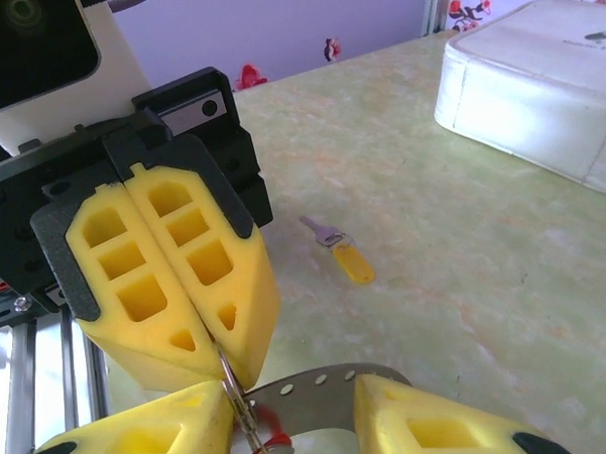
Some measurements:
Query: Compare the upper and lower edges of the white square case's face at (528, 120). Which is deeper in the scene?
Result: Lower.
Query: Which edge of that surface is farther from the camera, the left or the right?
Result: Left.
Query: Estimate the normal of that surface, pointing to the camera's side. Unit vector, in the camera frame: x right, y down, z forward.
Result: x=-0.79, y=0.46, z=-0.41
